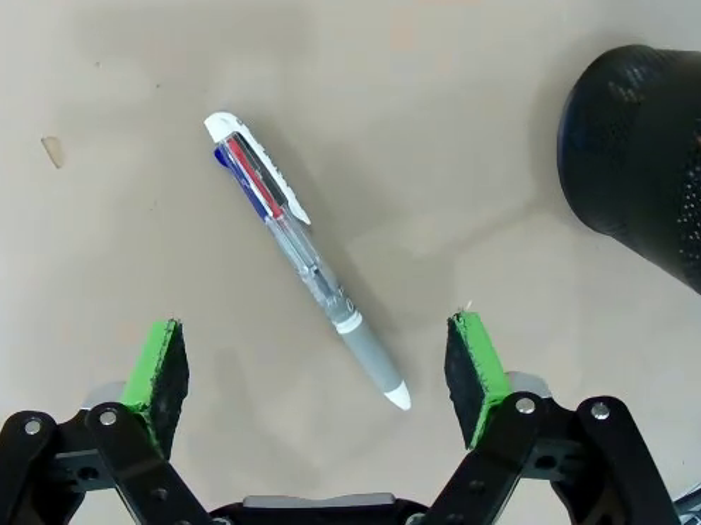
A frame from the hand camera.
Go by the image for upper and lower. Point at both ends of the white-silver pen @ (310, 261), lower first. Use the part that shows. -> (405, 411) and (216, 111)
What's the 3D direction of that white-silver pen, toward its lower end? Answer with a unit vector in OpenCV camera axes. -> [0.48, 0.79, 0.38]
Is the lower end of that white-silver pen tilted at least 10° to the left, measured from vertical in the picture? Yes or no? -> no
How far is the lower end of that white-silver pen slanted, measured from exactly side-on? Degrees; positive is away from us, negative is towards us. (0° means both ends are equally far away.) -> 23
